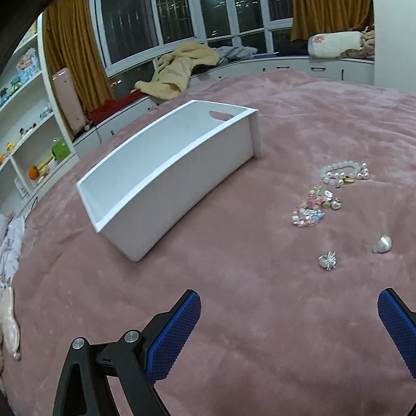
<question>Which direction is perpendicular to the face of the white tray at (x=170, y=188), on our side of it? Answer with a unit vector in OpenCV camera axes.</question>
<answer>[0.67, 0.46, -0.58]</answer>
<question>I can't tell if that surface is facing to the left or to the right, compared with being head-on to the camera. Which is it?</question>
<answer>Right.</answer>
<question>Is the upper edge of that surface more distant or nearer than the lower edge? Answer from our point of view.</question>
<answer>Nearer.</answer>
